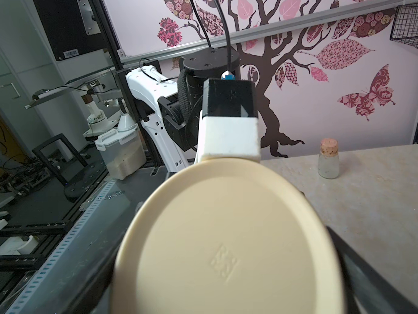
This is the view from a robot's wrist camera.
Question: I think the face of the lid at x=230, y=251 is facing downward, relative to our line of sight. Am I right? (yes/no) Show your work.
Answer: Normal (right, down, forward): (-0.14, -0.51, -0.85)
Result: No

